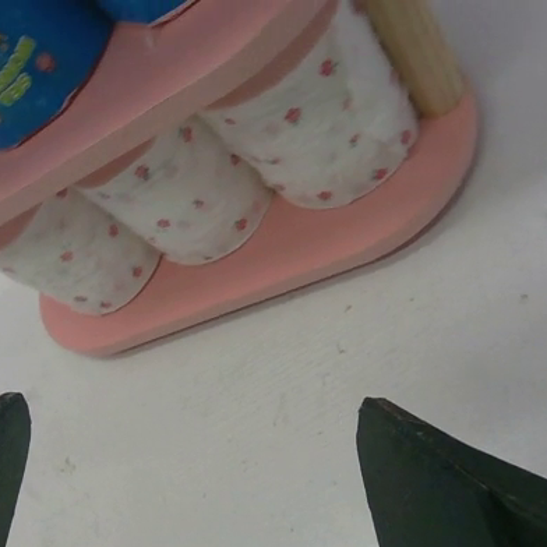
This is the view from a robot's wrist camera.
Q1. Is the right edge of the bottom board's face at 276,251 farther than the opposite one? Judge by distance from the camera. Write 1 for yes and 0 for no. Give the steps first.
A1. Normal (right, down, forward): (-0.50, -0.40, -0.77)
Result: 0

